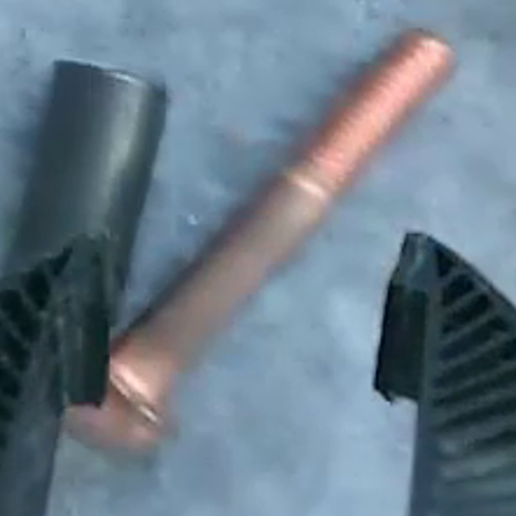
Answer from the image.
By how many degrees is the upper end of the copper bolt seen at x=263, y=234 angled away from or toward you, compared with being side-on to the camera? 5 deg away from me
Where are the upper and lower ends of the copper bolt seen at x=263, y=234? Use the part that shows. x=440, y=36 and x=79, y=440
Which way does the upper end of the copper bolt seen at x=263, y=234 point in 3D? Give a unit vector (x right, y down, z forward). [0.67, -0.74, 0.06]
